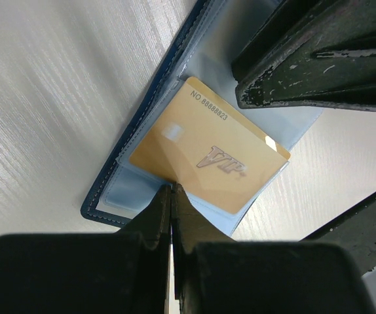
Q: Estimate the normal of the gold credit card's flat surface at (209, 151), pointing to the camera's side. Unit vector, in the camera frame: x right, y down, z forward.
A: [0.29, 0.48, -0.83]
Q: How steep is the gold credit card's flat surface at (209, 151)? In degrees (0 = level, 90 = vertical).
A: 6°
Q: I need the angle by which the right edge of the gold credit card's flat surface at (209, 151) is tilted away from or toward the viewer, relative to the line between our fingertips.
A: 14° away
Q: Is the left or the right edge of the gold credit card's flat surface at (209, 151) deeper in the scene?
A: Right
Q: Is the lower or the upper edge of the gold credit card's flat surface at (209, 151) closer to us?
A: Upper
